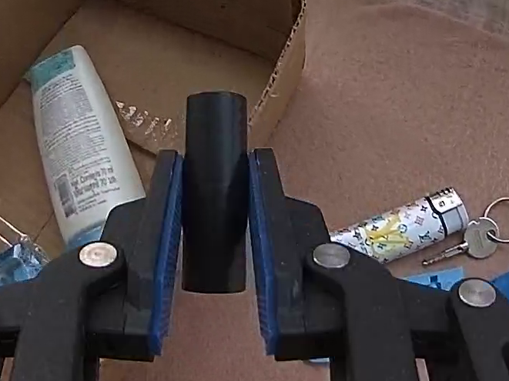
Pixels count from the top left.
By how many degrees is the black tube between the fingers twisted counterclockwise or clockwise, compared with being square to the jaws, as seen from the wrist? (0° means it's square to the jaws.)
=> 1 degree clockwise
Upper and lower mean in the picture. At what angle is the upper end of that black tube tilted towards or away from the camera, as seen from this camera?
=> 5 degrees away from the camera
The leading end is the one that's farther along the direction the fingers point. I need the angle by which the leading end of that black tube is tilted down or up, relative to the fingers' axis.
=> 52 degrees up
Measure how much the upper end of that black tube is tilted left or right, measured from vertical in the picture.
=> 1 degree right
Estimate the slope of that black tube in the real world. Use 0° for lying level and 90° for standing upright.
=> 14 degrees
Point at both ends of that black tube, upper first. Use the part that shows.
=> [218, 91] and [214, 293]
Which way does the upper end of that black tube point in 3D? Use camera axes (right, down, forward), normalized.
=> (0.00, -1.00, 0.09)
